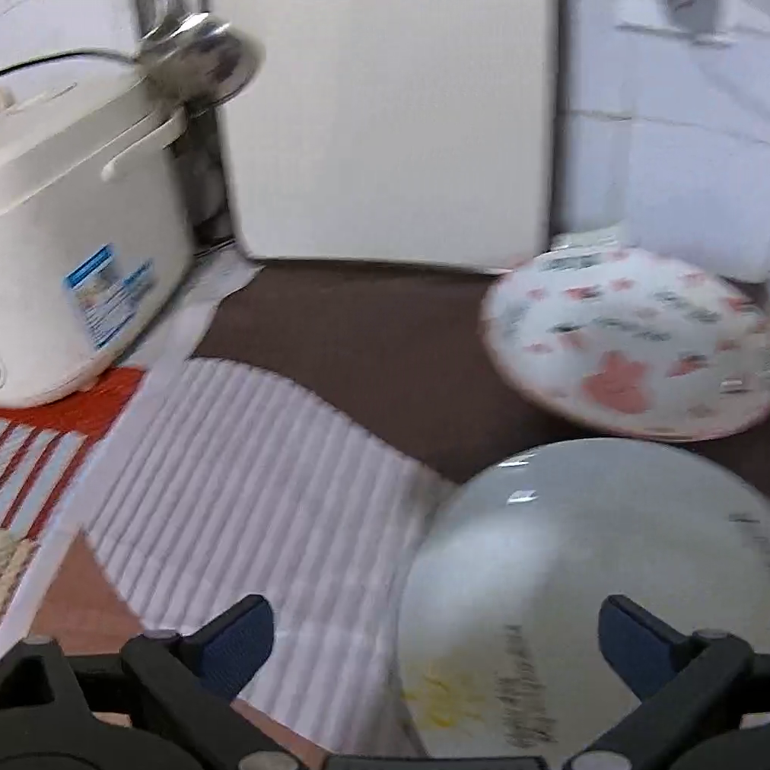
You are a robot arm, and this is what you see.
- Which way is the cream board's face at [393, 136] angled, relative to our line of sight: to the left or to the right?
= To the left
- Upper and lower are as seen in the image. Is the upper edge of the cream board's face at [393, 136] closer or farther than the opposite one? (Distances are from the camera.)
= Closer
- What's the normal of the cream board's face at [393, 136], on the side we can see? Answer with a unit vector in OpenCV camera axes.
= (-0.29, 0.54, -0.79)
